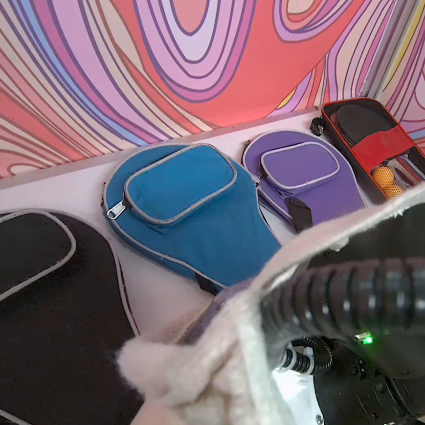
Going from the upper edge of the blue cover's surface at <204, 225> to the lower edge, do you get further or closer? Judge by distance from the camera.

closer

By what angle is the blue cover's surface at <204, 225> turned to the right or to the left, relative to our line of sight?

4 deg right

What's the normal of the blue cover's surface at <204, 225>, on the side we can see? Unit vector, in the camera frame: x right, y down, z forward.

[0.08, -0.52, -0.85]

